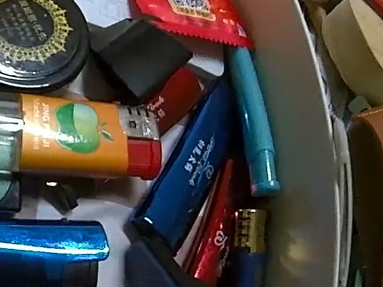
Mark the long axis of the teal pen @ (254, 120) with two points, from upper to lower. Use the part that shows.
(235, 45) and (265, 196)
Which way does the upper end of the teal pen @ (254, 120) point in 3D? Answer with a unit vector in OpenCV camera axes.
x=-0.09, y=-0.90, z=0.44
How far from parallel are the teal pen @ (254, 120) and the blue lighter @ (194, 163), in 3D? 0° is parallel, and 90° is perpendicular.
31°
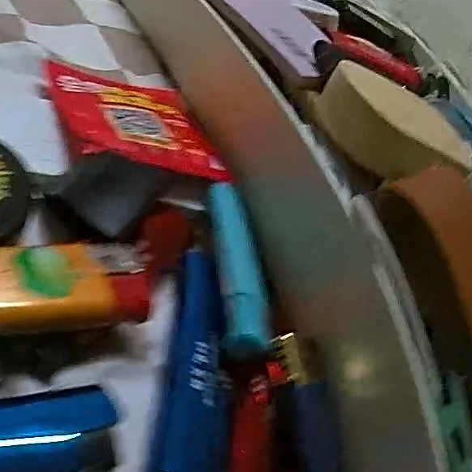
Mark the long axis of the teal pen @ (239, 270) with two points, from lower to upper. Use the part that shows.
(250, 359) and (221, 182)
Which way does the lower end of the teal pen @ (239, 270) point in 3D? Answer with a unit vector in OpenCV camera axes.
x=0.12, y=0.69, z=-0.72
